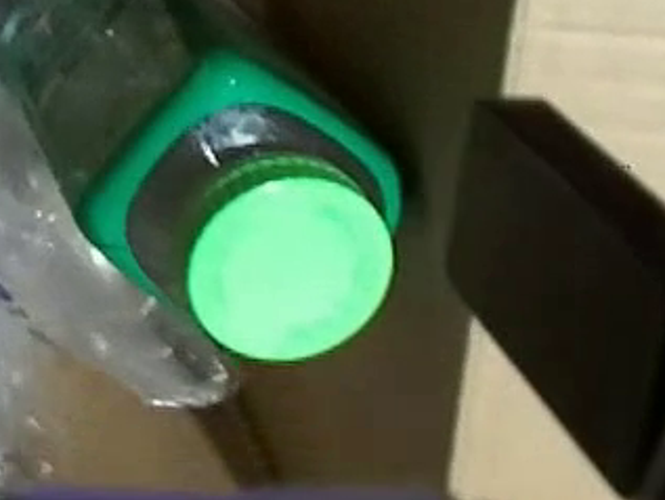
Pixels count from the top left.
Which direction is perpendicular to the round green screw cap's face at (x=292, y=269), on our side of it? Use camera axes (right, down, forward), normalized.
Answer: [0.33, 0.46, -0.83]
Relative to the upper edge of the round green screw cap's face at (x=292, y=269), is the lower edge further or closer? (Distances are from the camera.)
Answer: Further
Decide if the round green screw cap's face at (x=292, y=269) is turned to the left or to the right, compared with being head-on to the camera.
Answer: Right
